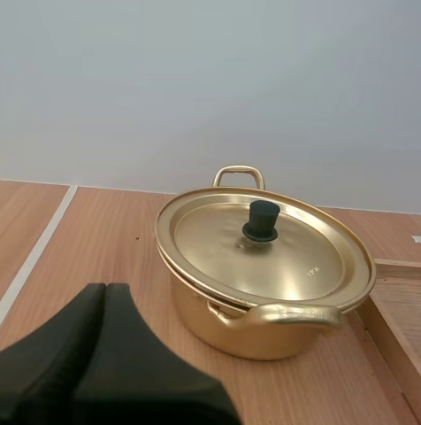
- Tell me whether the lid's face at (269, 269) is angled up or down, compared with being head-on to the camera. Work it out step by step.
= Normal (right, down, forward): [0.15, -0.85, -0.50]
Result: up
